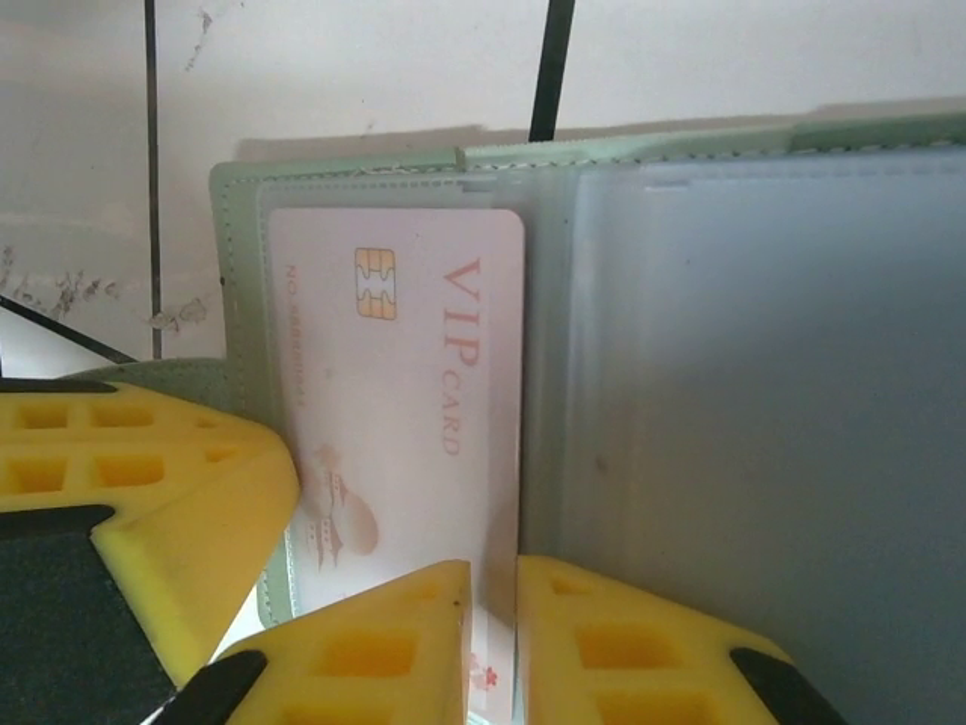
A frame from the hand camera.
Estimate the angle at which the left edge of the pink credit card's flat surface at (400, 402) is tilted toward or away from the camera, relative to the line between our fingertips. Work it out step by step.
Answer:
Normal (right, down, forward): [-0.55, 0.17, -0.82]
Line between the fingertips: [1.00, -0.02, -0.01]
Result: 33 degrees away from the camera
